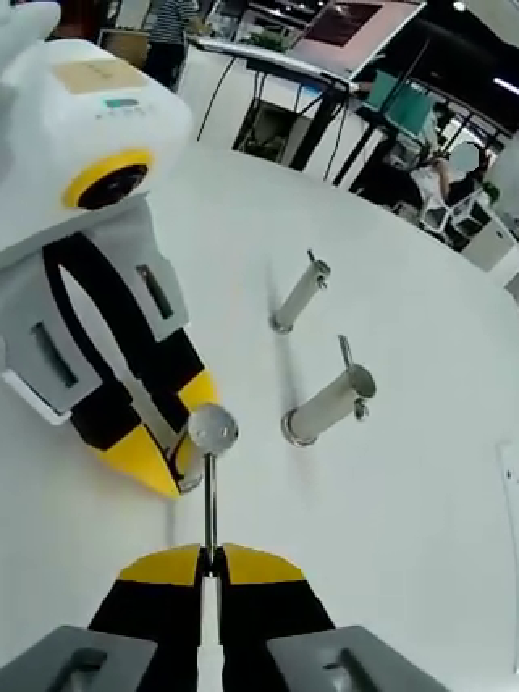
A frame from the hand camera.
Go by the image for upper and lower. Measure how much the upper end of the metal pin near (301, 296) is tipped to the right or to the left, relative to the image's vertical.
to the right by 37 degrees

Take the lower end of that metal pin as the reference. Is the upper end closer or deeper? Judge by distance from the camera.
closer

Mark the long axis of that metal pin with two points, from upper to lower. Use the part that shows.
(326, 262) and (275, 330)

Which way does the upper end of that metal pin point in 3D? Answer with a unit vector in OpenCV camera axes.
(0.42, -0.55, -0.72)

